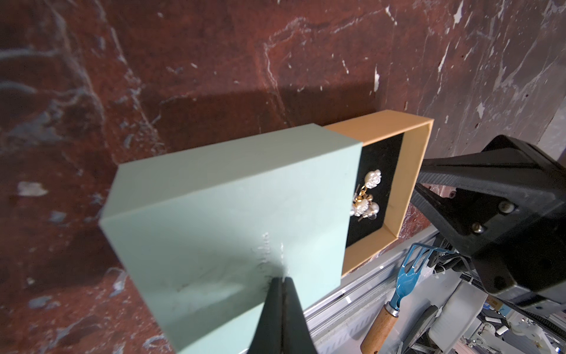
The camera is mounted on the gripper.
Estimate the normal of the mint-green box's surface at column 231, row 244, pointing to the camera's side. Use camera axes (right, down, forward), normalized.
x=0.49, y=0.39, z=-0.77
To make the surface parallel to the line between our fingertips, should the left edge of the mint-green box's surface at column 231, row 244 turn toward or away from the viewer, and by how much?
Turn it 29° away from the viewer
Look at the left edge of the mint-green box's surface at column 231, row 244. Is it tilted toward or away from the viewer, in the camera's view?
Toward
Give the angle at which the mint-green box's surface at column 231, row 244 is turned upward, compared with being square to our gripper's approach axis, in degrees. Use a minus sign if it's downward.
0
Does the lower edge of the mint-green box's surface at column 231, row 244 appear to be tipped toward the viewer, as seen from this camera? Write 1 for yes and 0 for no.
0
